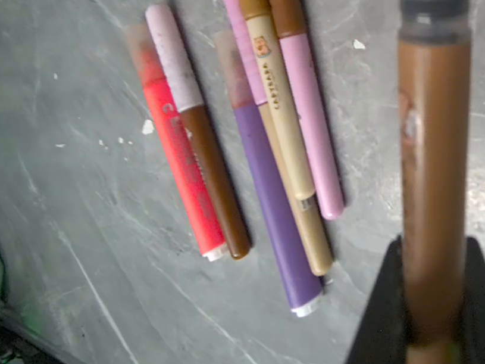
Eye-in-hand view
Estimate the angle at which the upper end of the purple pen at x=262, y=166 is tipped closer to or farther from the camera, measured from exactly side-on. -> closer by 6 degrees
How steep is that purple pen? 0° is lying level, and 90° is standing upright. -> 0 degrees
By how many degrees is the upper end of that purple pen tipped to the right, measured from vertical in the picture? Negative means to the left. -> -17
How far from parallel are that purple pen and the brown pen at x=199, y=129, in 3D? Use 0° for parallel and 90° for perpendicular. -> 3 degrees
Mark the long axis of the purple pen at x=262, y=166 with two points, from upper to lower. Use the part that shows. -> x=222, y=31 and x=307, y=314
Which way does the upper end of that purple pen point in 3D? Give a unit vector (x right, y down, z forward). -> x=-0.34, y=-0.93, z=-0.11
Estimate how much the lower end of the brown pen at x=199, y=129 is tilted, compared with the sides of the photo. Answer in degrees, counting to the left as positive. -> -20
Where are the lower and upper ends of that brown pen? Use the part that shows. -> x=244, y=256 and x=154, y=4
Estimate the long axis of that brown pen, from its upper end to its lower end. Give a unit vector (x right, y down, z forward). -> x=0.39, y=0.92, z=0.08
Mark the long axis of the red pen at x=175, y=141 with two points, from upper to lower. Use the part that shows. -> x=135, y=25 and x=216, y=259
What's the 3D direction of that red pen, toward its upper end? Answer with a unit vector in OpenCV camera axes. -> x=-0.40, y=-0.91, z=0.05
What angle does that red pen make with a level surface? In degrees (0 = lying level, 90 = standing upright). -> 2 degrees
